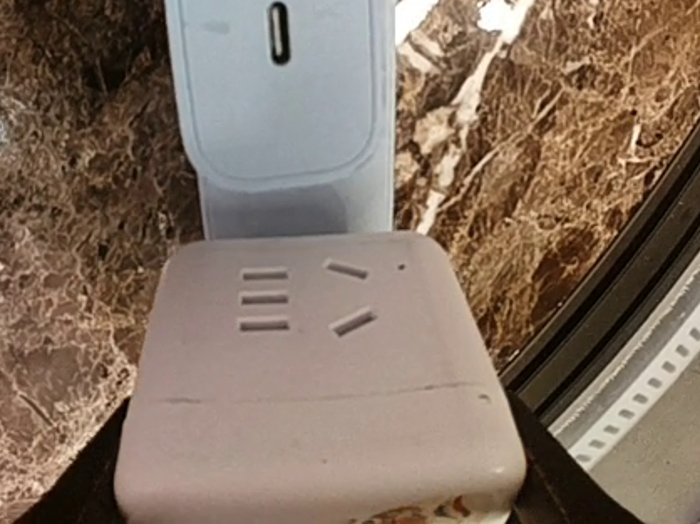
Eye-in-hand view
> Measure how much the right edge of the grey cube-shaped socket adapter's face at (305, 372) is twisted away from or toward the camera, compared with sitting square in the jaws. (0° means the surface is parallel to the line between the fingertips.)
1 degree away
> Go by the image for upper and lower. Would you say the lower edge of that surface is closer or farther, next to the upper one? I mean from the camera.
closer
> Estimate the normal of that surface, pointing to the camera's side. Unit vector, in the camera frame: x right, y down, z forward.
(0.02, -0.79, -0.61)
